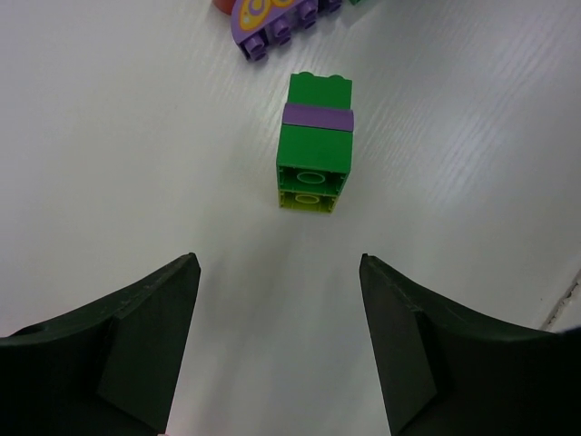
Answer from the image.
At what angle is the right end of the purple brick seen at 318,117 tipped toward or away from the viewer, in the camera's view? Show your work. Ends: right 354,122; left 283,112
Axis, left to right (right, down, forward): (0.98, 0.15, -0.10)
Result: toward the viewer by 4°
